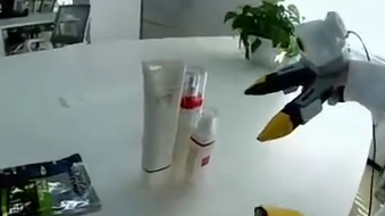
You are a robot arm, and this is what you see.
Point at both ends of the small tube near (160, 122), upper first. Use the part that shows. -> (164, 60) and (154, 185)
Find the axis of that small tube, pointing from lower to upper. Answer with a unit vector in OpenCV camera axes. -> (0.12, -0.90, -0.43)
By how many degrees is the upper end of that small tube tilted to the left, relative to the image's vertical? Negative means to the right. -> -4
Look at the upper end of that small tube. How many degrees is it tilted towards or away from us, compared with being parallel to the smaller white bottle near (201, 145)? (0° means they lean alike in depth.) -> 5 deg towards us
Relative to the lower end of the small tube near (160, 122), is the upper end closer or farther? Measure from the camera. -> closer
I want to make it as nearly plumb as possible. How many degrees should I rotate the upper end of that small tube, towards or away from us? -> turn it 1 deg towards us
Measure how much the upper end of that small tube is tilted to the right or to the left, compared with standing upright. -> 2 deg to the left
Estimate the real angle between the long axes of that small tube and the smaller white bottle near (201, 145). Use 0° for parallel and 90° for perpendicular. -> 7 deg
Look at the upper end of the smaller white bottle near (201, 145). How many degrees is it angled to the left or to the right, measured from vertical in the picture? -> 15 deg to the right
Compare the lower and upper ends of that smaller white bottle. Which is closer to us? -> the upper end
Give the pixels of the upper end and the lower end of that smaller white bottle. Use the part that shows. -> (210, 108) and (191, 183)
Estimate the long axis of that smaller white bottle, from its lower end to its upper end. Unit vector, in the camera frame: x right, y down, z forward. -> (0.18, -0.93, -0.33)
